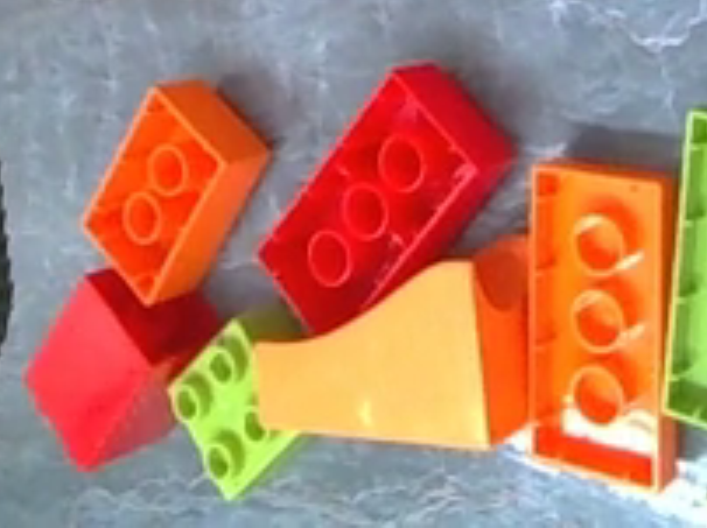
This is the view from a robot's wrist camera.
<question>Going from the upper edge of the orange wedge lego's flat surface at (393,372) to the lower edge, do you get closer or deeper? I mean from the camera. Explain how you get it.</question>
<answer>Normal (right, down, forward): [-0.58, 0.20, -0.79]
Result: Deeper.</answer>
